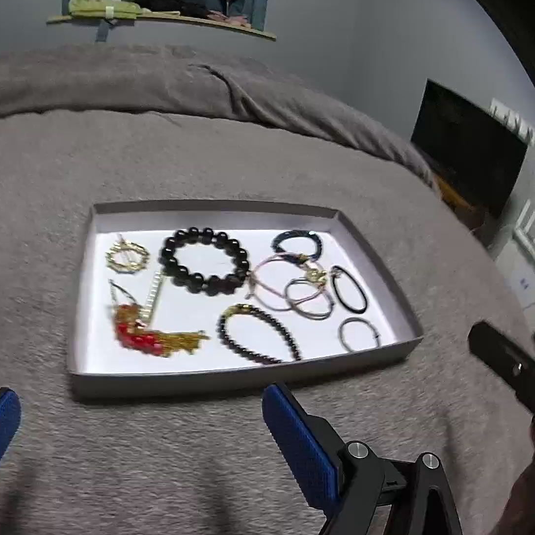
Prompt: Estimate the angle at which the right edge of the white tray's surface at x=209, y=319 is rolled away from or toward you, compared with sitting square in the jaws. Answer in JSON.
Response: {"direction": "toward", "degrees": 1}

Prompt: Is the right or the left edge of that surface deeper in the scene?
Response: Right

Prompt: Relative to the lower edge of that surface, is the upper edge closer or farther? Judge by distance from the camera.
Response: Farther

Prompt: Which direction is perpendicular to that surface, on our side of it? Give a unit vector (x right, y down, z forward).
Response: x=0.29, y=-0.73, z=-0.62

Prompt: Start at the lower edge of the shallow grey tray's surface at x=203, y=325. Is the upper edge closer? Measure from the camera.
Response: No

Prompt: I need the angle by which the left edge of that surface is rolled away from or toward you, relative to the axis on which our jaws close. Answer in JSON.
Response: {"direction": "away", "degrees": 1}

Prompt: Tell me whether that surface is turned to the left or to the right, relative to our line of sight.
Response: Right

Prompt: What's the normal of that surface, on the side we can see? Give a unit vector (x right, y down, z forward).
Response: x=0.29, y=-0.72, z=-0.63

